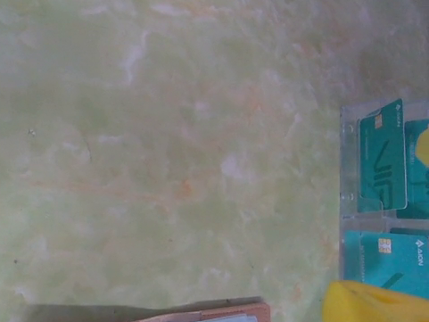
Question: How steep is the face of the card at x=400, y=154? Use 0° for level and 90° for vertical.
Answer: 89°

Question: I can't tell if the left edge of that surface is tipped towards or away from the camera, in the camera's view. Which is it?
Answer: away

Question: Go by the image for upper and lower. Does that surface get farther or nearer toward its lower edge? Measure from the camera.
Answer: nearer

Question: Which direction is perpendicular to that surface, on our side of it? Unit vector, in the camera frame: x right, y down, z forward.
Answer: [-0.78, -0.27, -0.56]

